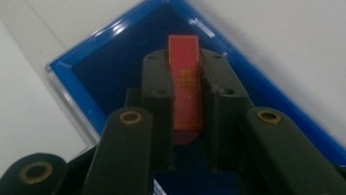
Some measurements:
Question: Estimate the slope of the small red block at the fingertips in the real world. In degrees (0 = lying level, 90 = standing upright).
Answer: 1°

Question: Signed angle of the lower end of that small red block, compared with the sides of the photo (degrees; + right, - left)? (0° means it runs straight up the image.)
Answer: 4

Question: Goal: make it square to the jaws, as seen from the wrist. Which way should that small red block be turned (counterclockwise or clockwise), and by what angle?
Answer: turn it 1° clockwise

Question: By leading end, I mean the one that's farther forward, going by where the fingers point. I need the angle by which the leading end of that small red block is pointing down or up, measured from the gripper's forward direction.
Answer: 46° up

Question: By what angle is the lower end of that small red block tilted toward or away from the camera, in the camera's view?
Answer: 21° toward the camera

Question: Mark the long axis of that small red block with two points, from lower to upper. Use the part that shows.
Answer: (189, 144) and (182, 34)

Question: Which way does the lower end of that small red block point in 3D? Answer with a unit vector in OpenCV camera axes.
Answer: x=0.04, y=0.95, z=-0.31

